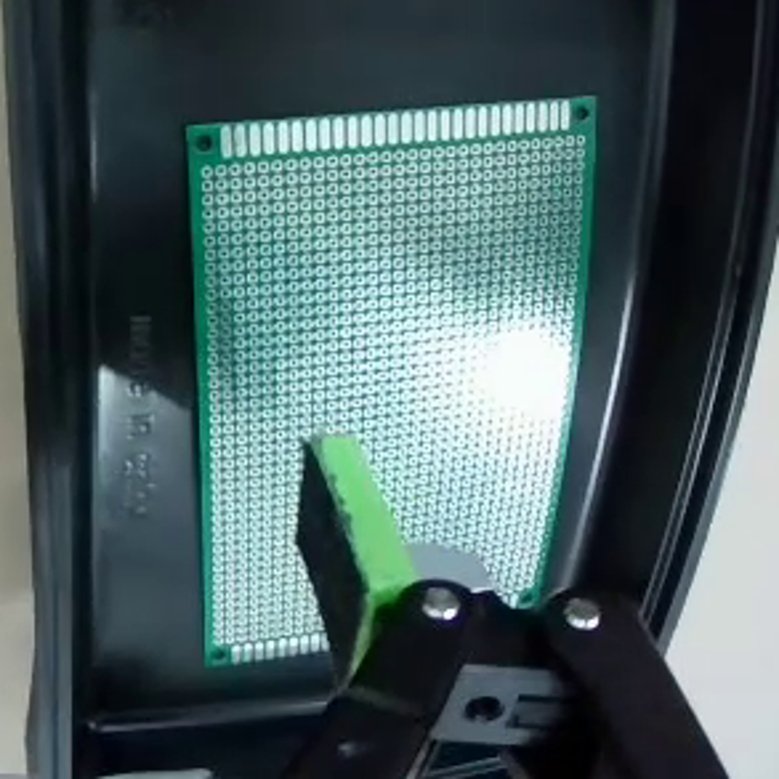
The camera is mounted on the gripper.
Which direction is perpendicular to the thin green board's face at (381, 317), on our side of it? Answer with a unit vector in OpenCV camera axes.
[0.33, 0.44, -0.83]
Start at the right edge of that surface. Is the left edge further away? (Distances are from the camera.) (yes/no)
No.
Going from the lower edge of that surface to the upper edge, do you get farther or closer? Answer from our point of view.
Closer.
